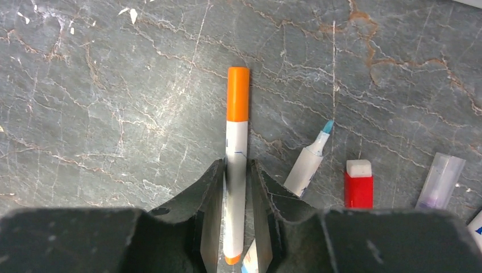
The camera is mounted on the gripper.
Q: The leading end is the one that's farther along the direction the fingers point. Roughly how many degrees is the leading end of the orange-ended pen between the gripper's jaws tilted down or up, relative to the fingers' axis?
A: Up by 50°.
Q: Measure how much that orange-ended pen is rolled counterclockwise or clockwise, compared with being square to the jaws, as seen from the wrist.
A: Clockwise by 3°.
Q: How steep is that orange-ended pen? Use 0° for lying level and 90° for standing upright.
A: 0°.
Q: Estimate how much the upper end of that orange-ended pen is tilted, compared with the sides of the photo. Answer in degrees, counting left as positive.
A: -2
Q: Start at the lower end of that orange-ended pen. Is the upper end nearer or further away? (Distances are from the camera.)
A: Nearer.
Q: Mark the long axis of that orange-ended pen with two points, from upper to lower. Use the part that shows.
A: (239,67) and (232,264)
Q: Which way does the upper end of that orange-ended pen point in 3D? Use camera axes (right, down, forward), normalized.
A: x=0.04, y=-0.98, z=-0.18
